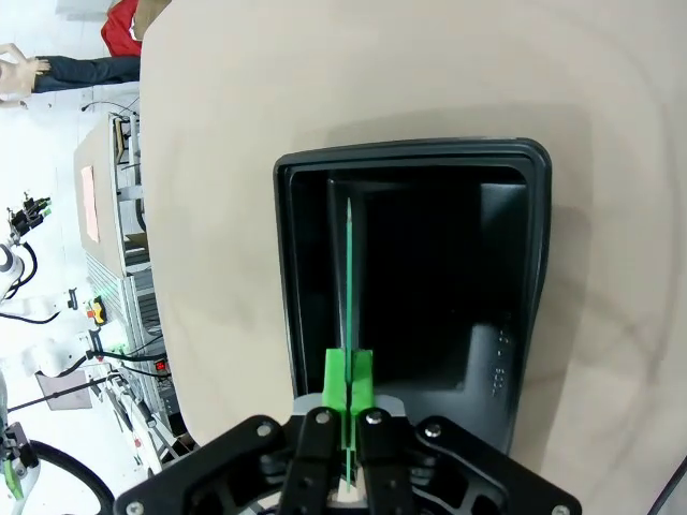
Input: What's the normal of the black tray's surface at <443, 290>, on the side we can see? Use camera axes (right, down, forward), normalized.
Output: x=-0.67, y=0.20, z=-0.72
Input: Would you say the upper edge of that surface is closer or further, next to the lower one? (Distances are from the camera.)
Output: closer
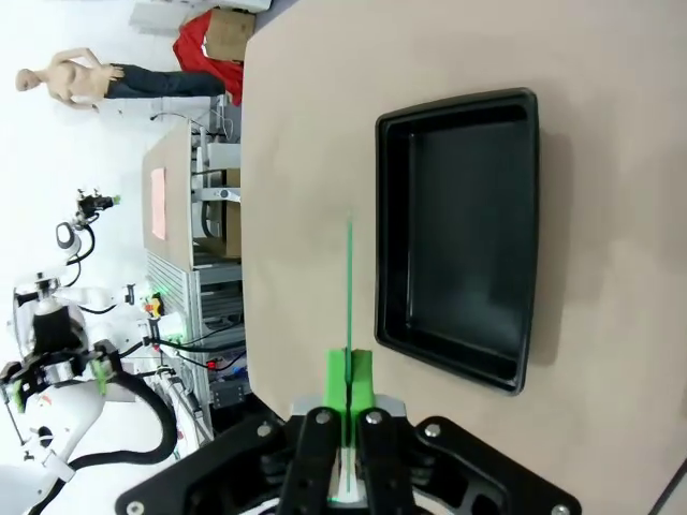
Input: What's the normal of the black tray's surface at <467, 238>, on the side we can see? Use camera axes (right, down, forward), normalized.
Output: x=-0.78, y=0.08, z=-0.62
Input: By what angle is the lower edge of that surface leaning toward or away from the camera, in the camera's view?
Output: away from the camera by 3 deg
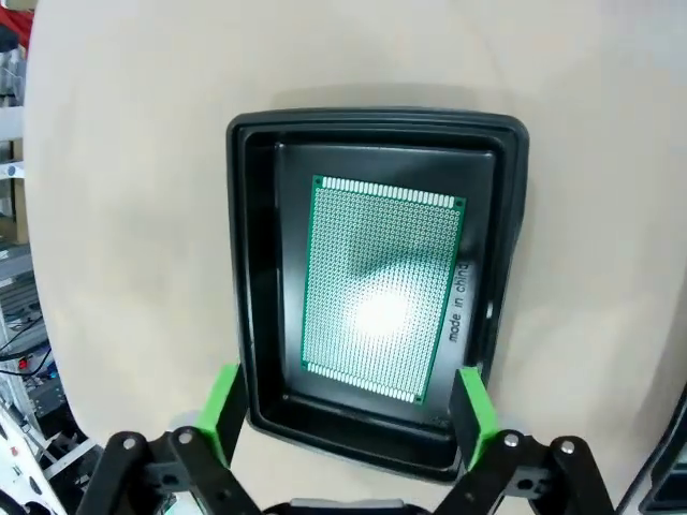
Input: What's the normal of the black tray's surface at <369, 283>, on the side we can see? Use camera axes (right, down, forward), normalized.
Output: x=-0.36, y=0.25, z=-0.90
